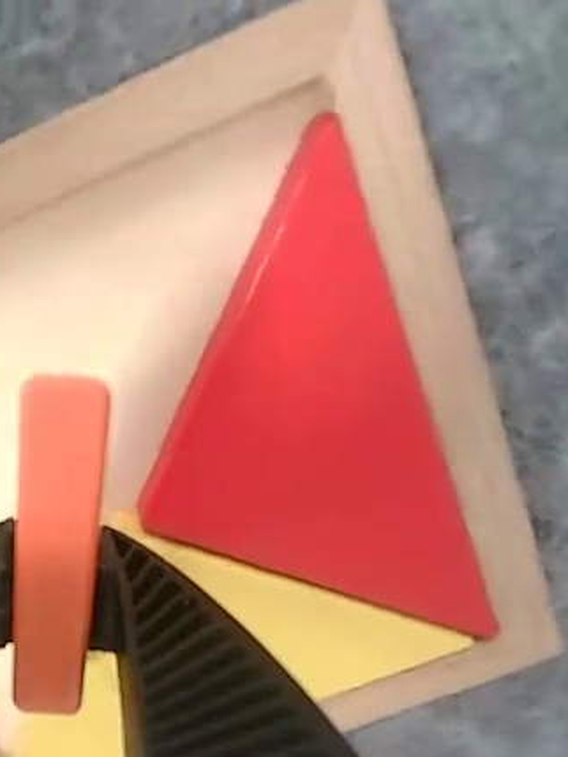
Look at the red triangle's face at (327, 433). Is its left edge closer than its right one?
Yes
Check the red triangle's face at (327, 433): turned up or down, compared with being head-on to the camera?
Down
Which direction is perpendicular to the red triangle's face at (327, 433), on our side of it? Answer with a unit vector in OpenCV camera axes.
(0.20, 0.29, -0.94)
